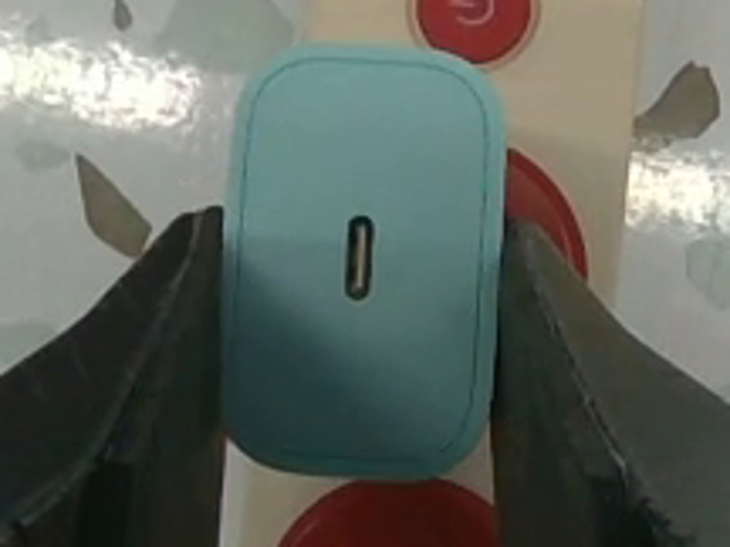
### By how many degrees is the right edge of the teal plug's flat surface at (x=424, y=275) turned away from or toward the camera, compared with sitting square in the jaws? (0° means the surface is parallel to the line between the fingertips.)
7° toward

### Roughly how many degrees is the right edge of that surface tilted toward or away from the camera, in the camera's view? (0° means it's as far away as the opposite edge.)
5° toward

